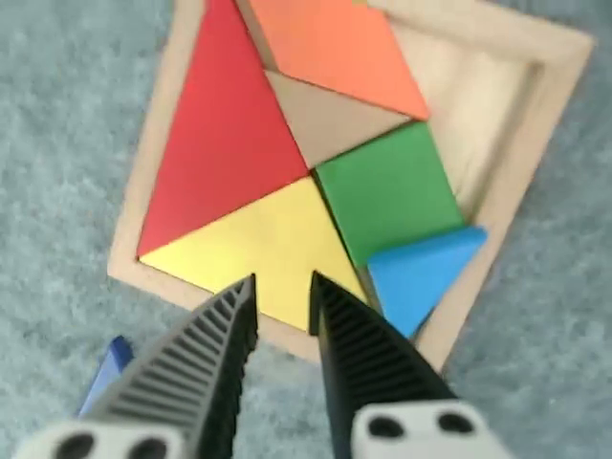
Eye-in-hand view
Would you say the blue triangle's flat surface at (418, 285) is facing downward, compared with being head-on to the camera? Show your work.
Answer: Normal (right, down, forward): [-0.21, 0.16, -0.96]
Result: Yes.
